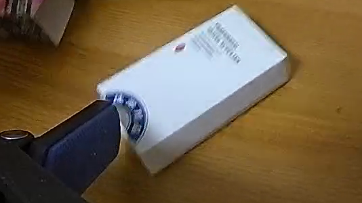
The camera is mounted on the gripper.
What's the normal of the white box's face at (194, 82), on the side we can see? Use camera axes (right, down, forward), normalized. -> (-0.16, -0.45, -0.88)
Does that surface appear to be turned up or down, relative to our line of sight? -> up
